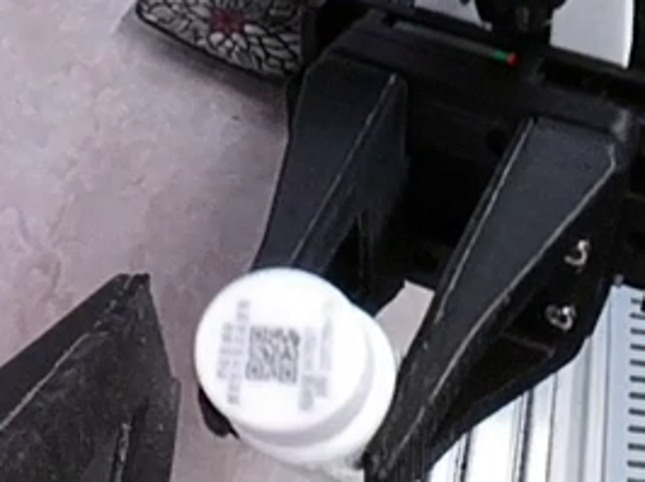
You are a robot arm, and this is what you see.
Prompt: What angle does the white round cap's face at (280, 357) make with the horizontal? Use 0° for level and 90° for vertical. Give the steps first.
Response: Normal (right, down, forward): (-0.13, -0.30, -0.95)
Up: (0.08, -0.55, -0.83)
Result: 20°

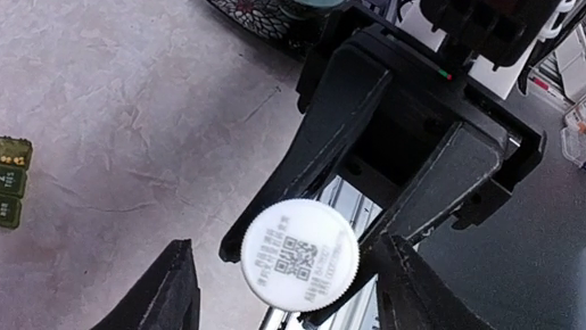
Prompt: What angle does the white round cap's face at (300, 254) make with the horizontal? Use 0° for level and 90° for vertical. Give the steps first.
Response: Normal (right, down, forward): (0.06, -0.16, -0.99)
Up: (0.31, -0.42, -0.85)
Result: 22°

